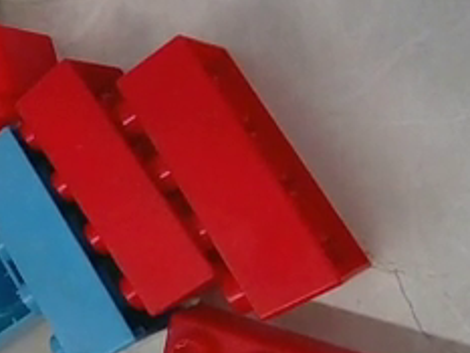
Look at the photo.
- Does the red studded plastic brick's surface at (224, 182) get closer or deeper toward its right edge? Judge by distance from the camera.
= Closer
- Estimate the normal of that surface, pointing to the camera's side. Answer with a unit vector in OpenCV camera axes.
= x=-0.28, y=0.01, z=-0.96
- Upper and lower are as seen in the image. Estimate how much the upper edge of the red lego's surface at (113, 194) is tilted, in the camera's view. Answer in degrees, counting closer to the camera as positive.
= 2
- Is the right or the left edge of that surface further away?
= Left
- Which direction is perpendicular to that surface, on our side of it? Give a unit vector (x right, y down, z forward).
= x=-0.30, y=0.02, z=-0.95
